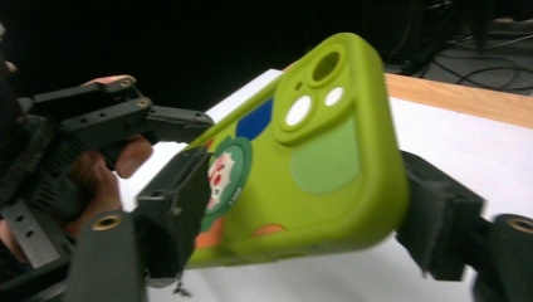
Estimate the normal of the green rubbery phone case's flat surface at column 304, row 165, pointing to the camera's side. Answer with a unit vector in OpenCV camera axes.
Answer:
[-0.75, -0.39, -0.54]
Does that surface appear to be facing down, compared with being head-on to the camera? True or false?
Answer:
False.
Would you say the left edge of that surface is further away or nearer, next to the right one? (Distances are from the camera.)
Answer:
Further away.
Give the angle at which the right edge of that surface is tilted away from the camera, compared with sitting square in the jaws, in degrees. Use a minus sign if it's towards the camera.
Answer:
-49
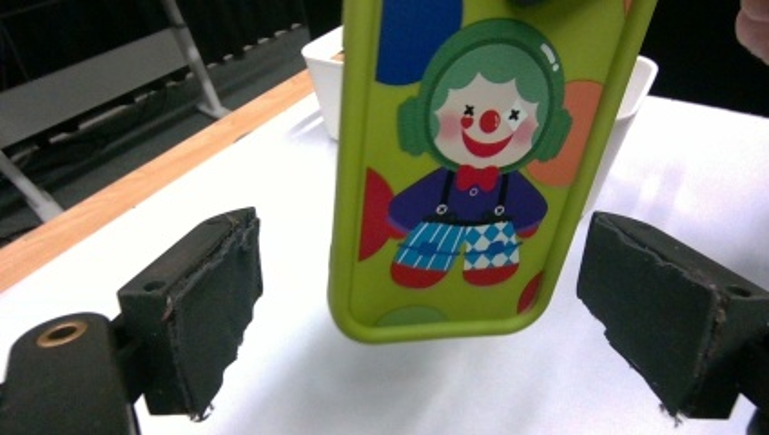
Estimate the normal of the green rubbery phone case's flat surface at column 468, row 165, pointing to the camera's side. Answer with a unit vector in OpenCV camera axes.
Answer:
[0.18, 0.42, -0.89]
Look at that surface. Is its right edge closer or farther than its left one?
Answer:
Farther.
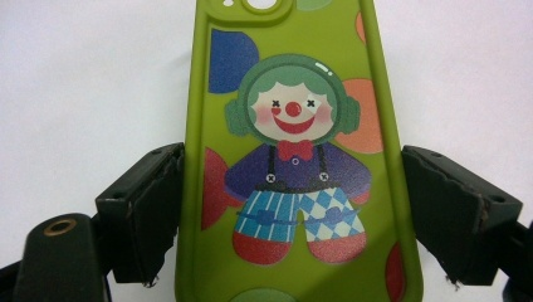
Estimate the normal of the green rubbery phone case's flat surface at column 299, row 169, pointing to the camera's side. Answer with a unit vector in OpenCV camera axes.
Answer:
[0.01, -0.31, -0.95]
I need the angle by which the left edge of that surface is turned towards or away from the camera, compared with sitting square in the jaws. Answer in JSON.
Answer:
{"direction": "towards", "degrees": 1}
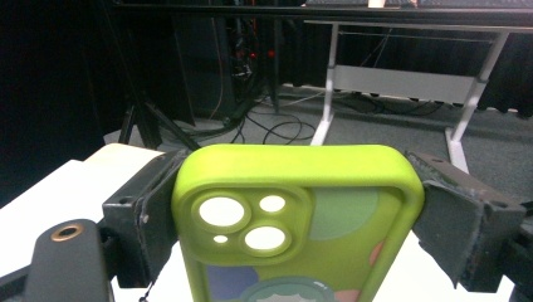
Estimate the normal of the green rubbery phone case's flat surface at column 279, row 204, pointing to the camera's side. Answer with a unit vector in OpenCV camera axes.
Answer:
[0.06, 0.51, -0.86]
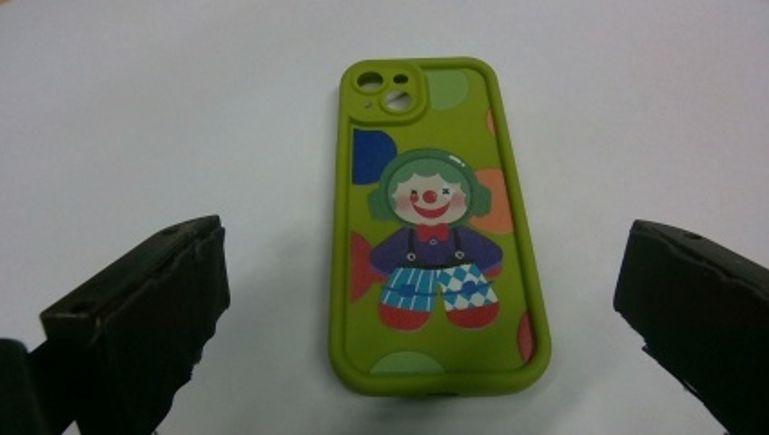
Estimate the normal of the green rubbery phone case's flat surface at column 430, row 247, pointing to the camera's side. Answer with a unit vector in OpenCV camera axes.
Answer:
[-0.03, -0.45, -0.89]
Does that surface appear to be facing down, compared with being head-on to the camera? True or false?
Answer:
False.
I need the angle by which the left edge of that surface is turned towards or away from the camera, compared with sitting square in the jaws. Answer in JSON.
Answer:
{"direction": "away", "degrees": 1}
